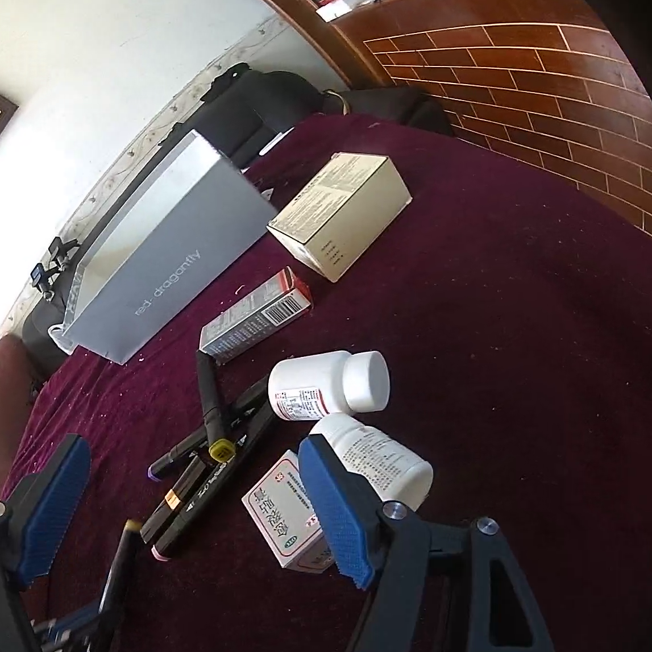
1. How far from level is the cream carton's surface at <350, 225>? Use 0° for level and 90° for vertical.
87°
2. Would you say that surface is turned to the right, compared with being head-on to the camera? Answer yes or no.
yes
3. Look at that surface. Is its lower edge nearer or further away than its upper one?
further away
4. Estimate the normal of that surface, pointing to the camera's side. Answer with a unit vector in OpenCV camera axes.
x=0.45, y=0.43, z=-0.78
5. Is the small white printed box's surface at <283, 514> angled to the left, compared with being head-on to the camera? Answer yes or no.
yes
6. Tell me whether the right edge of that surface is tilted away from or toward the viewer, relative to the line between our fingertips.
toward
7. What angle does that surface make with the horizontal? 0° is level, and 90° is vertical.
3°
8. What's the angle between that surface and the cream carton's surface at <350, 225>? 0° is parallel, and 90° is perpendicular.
88°
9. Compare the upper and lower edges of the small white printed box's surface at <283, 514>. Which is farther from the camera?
upper
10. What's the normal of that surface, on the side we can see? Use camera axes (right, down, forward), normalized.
x=-0.48, y=-0.59, z=-0.65
